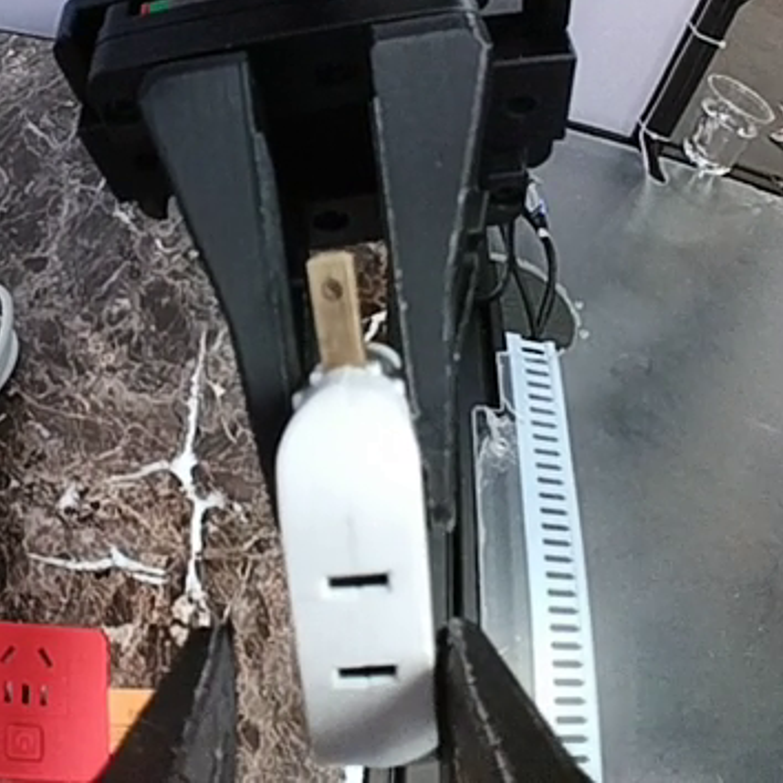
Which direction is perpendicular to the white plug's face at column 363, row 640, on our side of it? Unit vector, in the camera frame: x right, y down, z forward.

[0.00, 0.25, -0.97]

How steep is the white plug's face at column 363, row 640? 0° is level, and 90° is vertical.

54°

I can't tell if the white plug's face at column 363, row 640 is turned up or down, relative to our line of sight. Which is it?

down

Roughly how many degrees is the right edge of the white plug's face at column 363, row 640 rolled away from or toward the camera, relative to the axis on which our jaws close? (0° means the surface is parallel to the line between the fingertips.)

4° toward the camera

